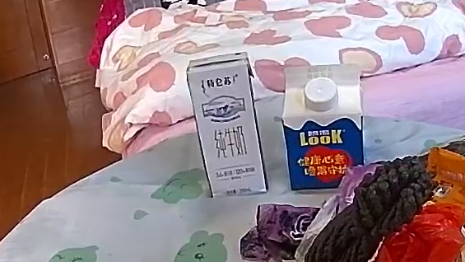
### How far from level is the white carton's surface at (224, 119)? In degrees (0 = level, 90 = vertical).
89 degrees

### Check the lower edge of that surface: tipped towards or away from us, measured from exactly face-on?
away

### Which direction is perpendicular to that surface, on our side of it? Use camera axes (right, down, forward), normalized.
[-0.01, 0.40, -0.92]

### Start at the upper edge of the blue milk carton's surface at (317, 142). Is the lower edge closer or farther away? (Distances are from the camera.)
farther away

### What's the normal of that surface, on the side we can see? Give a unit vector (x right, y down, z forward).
[-0.18, 0.39, -0.90]

